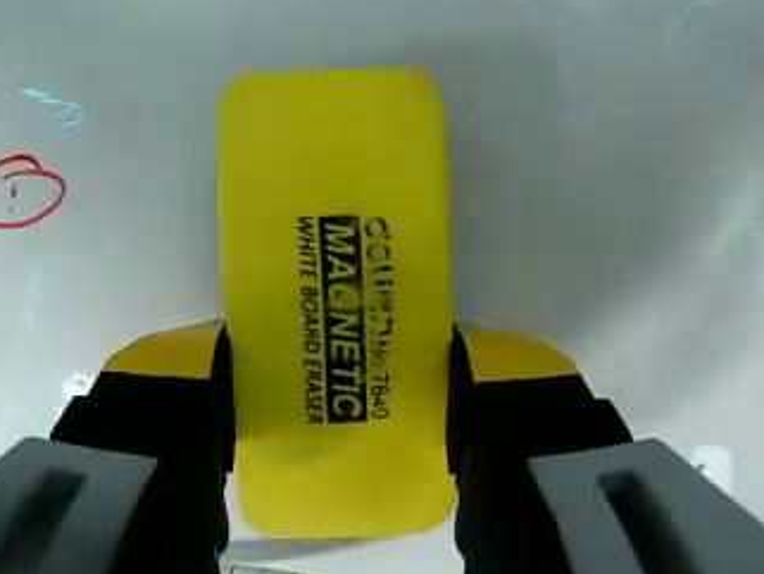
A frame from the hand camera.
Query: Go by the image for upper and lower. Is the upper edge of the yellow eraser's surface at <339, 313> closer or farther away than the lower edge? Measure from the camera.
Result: Closer.
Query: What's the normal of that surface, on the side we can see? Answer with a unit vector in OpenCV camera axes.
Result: [0.10, 0.14, -0.99]
